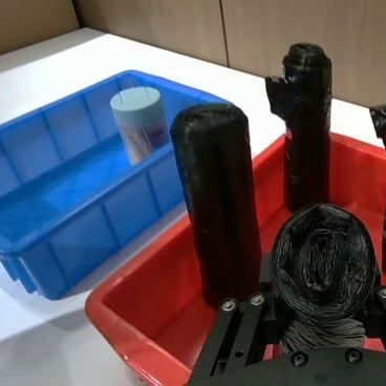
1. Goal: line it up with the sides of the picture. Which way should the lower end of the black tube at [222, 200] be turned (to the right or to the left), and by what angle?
Turn it 7° to the left
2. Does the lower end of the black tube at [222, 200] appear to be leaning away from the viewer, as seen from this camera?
Yep
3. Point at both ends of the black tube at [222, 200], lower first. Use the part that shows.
[234, 301] and [211, 103]
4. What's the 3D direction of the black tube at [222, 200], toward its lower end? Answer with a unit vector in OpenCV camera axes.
x=0.14, y=0.78, z=0.60
